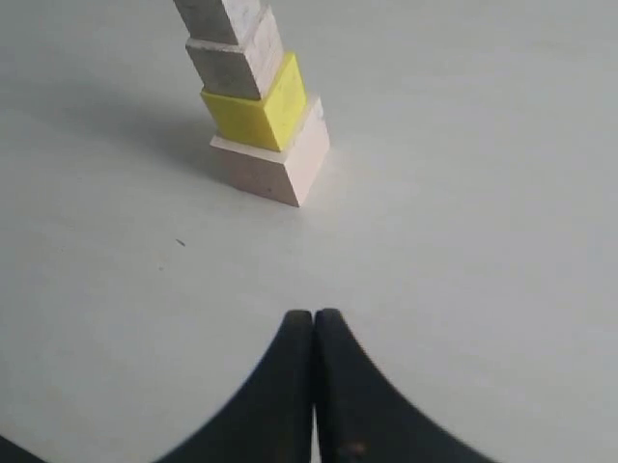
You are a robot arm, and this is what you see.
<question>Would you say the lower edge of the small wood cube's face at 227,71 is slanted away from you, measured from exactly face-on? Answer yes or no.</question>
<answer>Yes.</answer>
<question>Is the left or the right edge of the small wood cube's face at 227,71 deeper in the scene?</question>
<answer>The left edge.</answer>
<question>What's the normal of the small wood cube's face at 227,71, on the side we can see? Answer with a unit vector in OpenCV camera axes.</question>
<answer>(-0.35, 0.86, -0.38)</answer>
